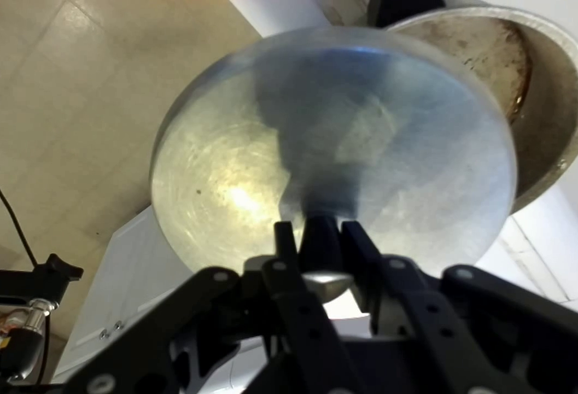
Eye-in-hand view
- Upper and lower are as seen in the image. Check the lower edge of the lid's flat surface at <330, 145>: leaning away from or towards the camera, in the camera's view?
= away
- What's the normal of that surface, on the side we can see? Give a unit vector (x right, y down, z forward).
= x=-0.02, y=0.58, z=-0.81
